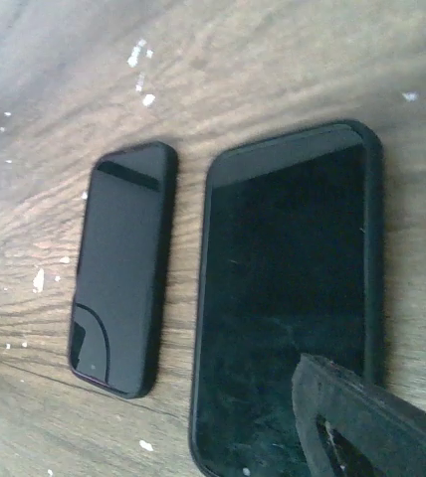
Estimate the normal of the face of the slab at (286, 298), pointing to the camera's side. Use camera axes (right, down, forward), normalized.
x=-0.57, y=-0.17, z=-0.80
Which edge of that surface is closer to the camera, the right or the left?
The right edge
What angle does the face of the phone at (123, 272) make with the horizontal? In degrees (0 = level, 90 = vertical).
1°
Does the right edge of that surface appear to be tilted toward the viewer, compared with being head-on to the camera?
Yes
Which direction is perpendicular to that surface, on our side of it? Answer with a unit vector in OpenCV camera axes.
x=-0.58, y=-0.17, z=-0.80
